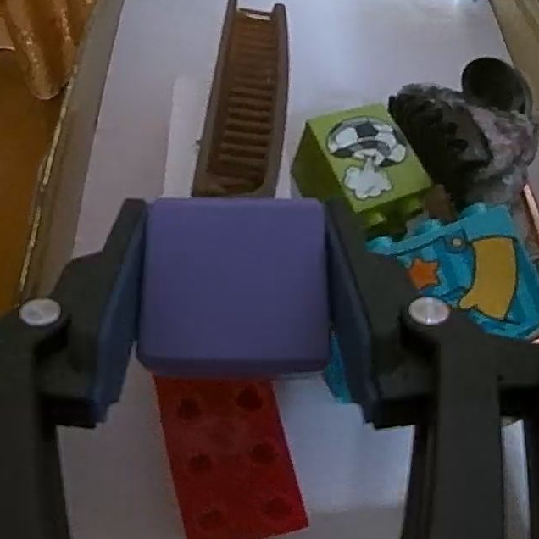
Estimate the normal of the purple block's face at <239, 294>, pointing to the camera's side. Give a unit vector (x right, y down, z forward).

x=0.02, y=-0.24, z=-0.97

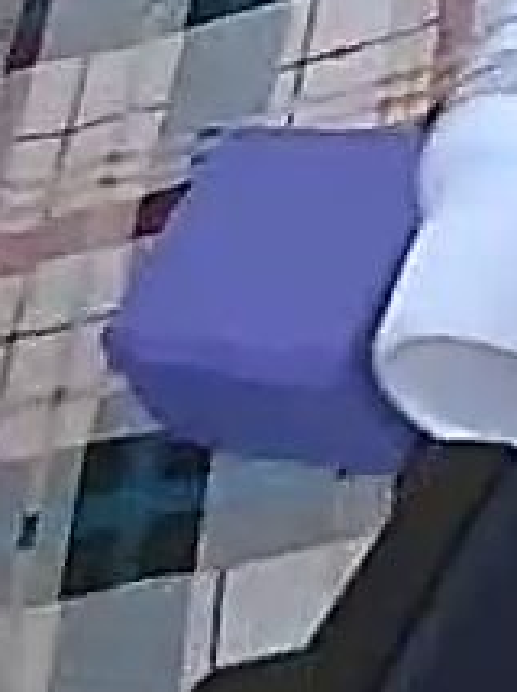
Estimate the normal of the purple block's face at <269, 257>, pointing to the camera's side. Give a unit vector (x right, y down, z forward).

x=-0.49, y=-0.62, z=-0.61

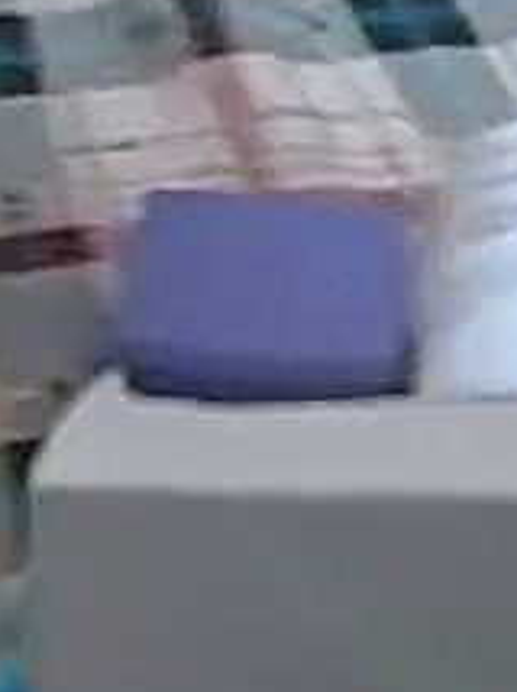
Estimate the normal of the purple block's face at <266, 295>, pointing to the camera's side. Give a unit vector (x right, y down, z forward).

x=0.03, y=-0.75, z=-0.67

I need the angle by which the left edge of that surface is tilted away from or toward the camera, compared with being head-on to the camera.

toward by 3 degrees

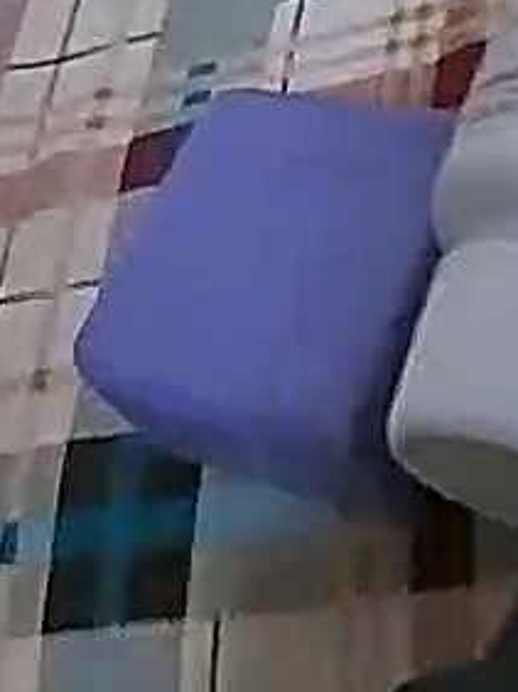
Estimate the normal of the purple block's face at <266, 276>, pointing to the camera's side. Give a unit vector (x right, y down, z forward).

x=-0.52, y=-0.48, z=-0.71

